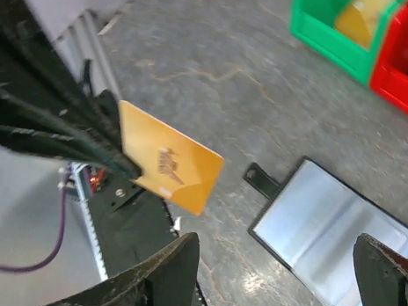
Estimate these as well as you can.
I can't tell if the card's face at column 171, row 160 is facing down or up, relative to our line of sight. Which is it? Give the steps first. Normal (right, down, forward): x=-0.52, y=0.66, z=-0.55
Result: down
